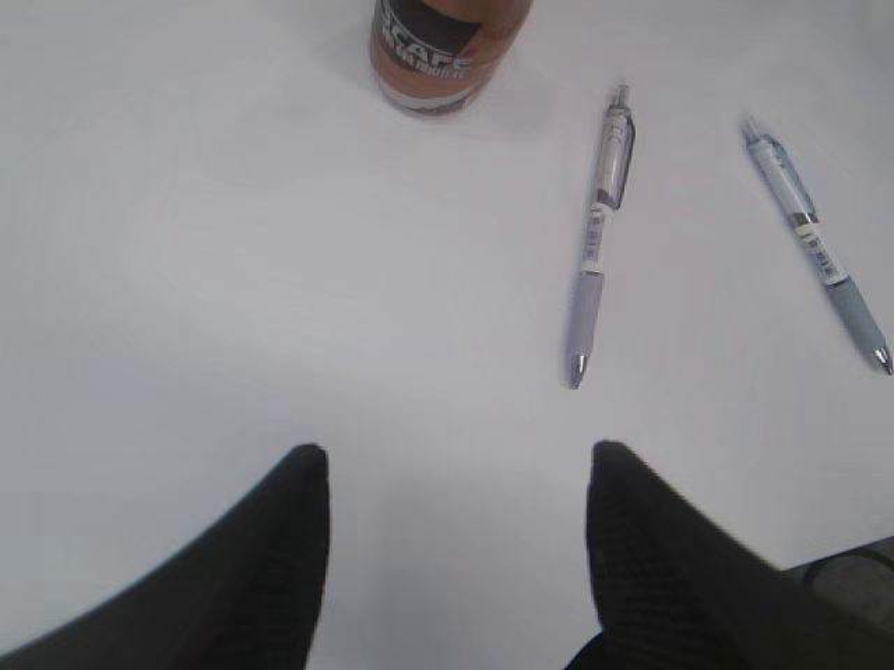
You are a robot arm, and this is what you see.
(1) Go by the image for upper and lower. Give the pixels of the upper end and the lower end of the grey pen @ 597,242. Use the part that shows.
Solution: 626,85 and 570,388
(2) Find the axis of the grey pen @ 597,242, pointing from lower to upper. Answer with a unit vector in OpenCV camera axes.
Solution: (0.20, -0.97, 0.10)
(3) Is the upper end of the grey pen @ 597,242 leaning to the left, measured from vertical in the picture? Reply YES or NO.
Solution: NO
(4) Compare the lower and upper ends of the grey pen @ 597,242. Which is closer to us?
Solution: the lower end
